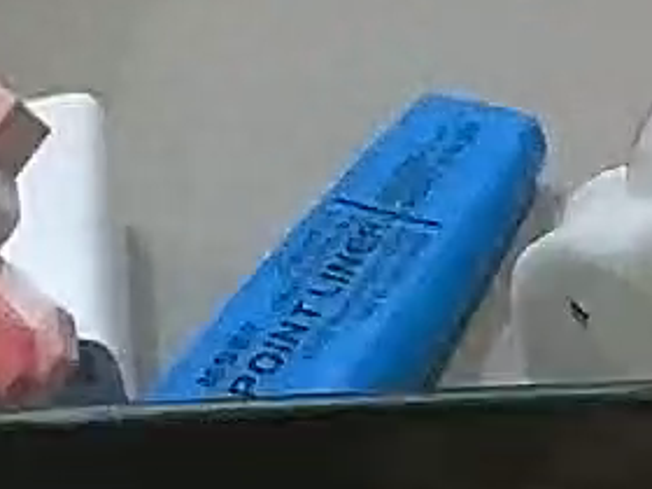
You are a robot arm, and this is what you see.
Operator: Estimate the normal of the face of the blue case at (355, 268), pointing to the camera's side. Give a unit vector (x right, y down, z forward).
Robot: [-0.06, -0.79, -0.61]
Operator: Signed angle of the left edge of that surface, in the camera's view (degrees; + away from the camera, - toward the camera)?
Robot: 5
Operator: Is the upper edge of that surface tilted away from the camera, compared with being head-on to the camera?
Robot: yes
